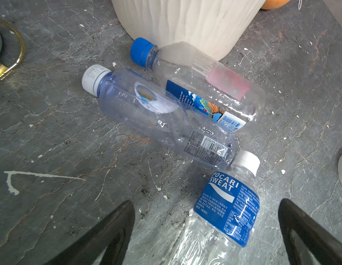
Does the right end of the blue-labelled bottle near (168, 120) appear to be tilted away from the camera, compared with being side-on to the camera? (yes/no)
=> no
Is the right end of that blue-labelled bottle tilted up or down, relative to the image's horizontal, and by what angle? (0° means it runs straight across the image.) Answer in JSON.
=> {"direction": "down", "degrees": 33}
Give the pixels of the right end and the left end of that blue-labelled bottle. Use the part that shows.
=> (231, 160) and (87, 67)
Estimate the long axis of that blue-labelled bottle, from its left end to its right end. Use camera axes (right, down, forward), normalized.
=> (0.85, 0.52, -0.08)
